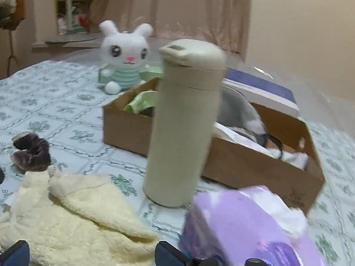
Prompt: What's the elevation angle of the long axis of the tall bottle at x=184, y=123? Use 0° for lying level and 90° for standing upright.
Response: 88°

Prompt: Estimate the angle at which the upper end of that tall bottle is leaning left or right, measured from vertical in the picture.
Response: right by 10°

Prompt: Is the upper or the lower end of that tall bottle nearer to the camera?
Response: upper

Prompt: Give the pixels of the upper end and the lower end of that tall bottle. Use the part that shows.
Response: x=196, y=39 and x=166, y=206

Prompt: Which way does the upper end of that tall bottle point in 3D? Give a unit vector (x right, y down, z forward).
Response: (0.17, -0.88, -0.44)

